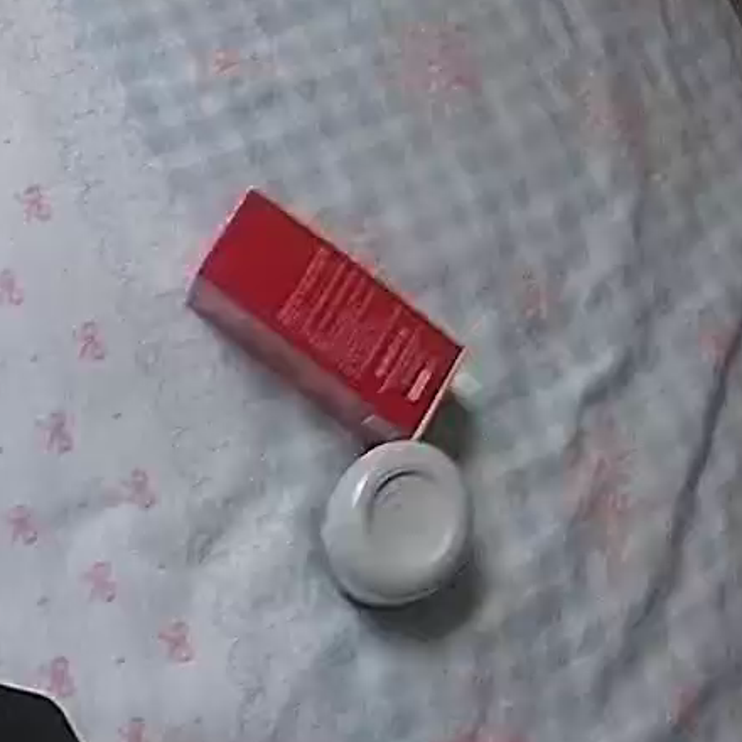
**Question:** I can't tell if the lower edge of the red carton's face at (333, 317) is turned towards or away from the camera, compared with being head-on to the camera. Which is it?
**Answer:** towards the camera

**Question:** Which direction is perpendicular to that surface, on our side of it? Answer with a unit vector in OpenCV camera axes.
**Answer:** x=0.27, y=-0.19, z=-0.94

